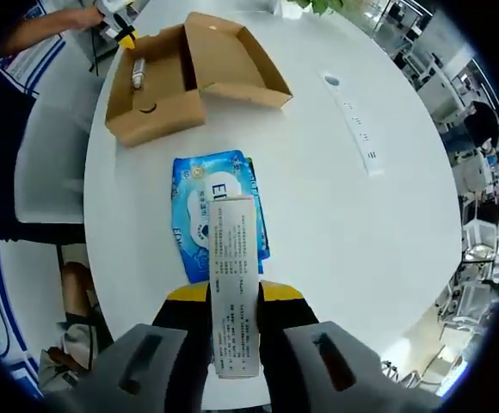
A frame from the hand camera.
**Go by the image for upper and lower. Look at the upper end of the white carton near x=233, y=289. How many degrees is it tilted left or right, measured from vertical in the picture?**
2 degrees left

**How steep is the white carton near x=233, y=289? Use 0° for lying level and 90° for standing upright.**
10 degrees

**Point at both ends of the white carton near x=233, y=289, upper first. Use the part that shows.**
x=230, y=198 and x=237, y=377

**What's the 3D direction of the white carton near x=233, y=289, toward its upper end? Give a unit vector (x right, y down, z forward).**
[-0.06, -0.95, 0.31]

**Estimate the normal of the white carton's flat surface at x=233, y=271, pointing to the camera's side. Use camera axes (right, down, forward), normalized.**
[-0.06, -0.32, -0.95]

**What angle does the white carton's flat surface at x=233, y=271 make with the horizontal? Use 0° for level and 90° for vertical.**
13 degrees

